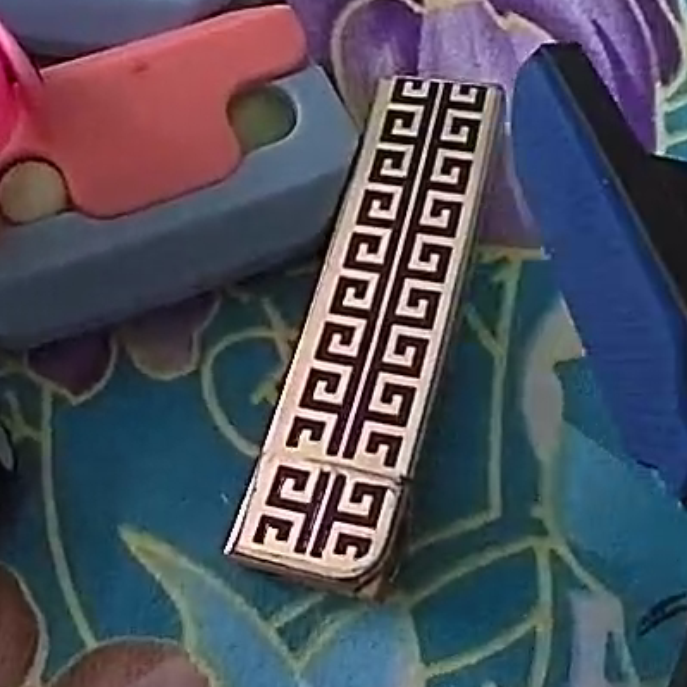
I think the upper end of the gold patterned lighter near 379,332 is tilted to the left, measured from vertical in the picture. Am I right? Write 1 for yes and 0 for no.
0
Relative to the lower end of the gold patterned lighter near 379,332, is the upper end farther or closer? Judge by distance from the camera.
farther
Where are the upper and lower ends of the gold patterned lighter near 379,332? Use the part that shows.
447,75 and 299,581
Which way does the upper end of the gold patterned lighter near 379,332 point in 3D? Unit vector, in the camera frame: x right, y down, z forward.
(0.26, -0.92, 0.31)
